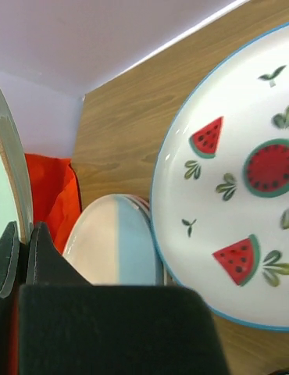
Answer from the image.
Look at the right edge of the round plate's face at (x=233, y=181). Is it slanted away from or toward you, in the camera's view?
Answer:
Toward.
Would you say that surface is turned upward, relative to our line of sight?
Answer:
Yes.
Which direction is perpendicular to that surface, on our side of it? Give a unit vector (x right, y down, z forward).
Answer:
x=-0.78, y=-0.23, z=-0.59
